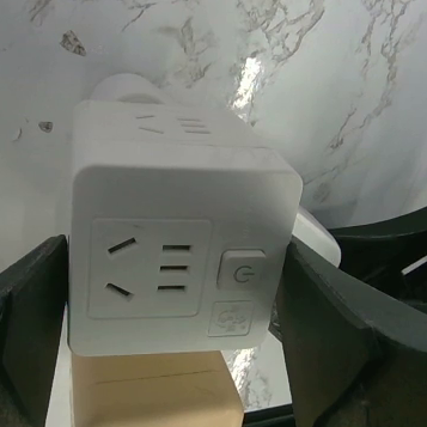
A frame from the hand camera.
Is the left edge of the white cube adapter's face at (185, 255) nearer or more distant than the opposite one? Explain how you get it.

Normal (right, down, forward): x=0.26, y=0.49, z=-0.83
Result: Nearer.

